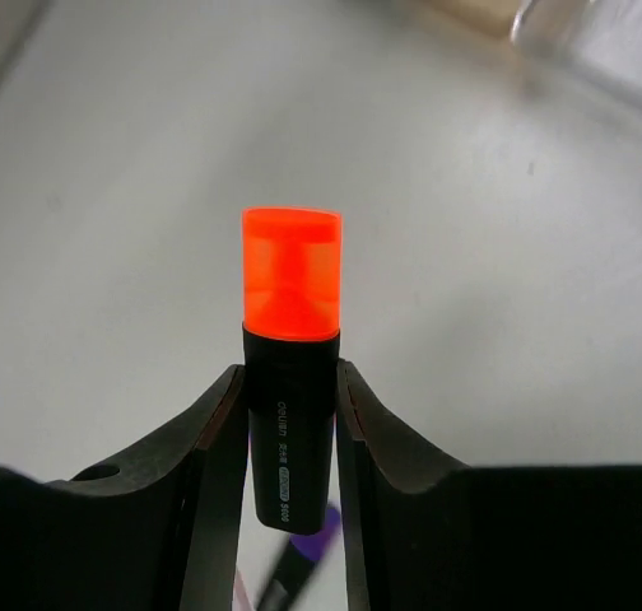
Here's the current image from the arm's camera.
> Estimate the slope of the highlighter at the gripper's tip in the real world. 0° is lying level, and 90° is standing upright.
11°.
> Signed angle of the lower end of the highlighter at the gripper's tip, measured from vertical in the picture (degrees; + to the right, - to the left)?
1
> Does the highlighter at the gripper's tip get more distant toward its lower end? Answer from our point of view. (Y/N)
Y
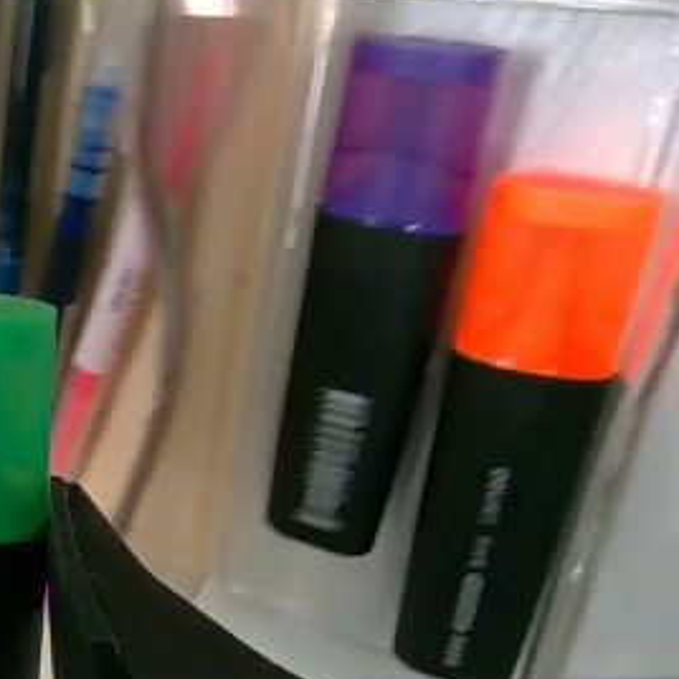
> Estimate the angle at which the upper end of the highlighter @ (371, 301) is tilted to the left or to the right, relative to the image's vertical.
Right by 13°.
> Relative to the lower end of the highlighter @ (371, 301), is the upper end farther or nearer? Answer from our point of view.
Nearer.
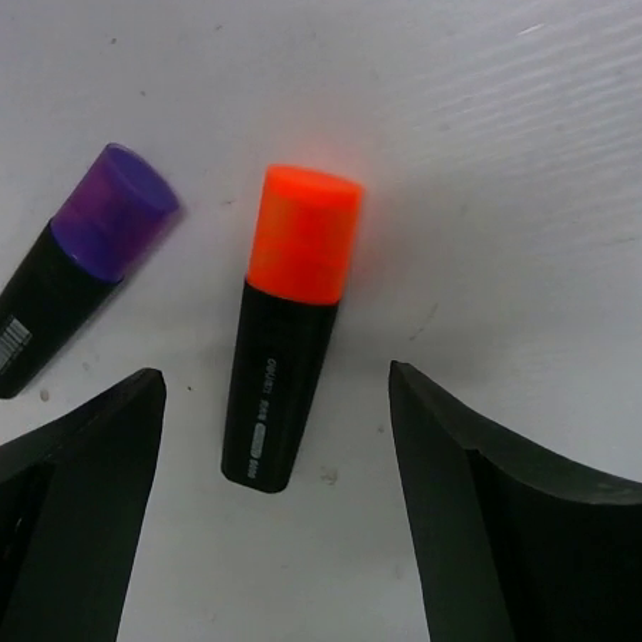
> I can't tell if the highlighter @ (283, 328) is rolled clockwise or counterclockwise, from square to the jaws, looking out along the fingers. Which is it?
CW.
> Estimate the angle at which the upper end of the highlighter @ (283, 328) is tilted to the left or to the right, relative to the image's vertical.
Right by 11°.
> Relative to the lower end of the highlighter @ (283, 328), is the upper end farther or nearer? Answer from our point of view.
Nearer.
